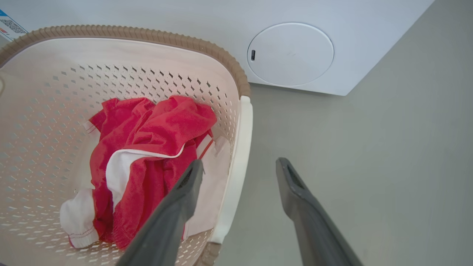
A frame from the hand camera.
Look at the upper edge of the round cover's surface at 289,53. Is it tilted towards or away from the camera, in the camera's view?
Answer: towards
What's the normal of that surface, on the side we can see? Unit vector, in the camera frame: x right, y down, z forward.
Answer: (-0.17, 0.94, -0.29)
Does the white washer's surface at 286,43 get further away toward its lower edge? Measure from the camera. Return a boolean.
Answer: true
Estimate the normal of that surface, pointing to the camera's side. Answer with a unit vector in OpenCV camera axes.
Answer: (-0.18, 0.94, -0.29)
